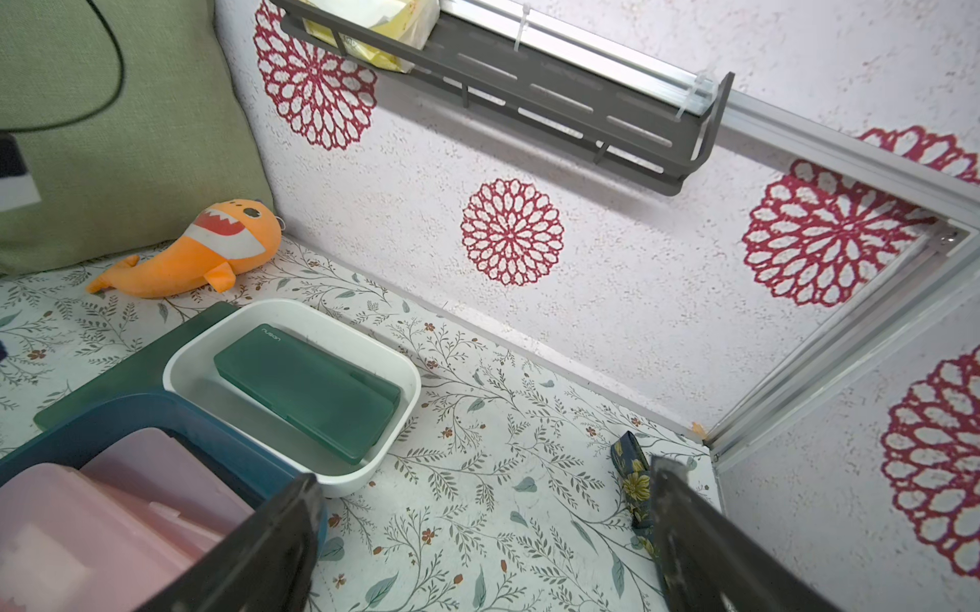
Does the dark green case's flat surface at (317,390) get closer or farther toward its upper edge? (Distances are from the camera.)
Farther
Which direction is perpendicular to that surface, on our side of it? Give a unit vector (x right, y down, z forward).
x=0.22, y=-0.69, z=-0.69
